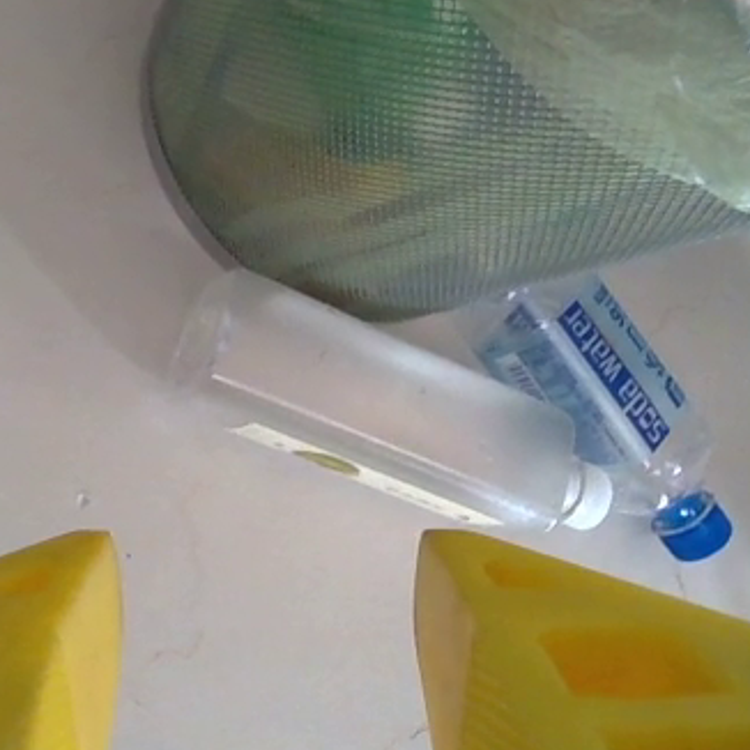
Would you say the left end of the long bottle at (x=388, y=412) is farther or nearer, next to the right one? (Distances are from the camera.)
Nearer.
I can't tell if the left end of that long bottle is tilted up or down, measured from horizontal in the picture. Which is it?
Up.
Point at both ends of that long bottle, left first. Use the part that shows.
(x=187, y=320) and (x=609, y=512)
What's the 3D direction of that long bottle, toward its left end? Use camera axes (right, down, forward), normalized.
x=-0.85, y=-0.38, z=-0.37
